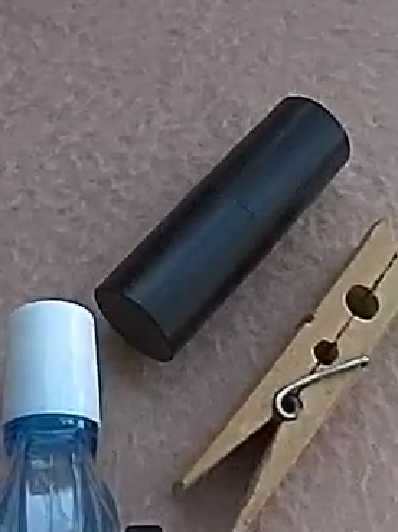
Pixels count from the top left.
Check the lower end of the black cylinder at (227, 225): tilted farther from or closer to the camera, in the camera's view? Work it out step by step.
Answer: Ends: lower (123, 337); upper (330, 113)
Axis, upper to lower (right, down, forward): (-0.62, 0.67, -0.40)
Result: closer
